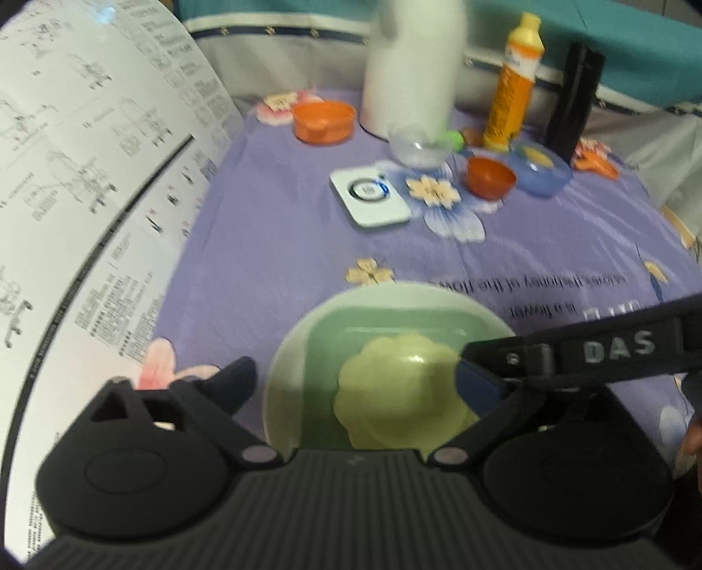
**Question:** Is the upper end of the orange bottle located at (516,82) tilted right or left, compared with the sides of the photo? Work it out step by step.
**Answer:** Ends: upper (531,13); lower (496,151)
Result: Right.

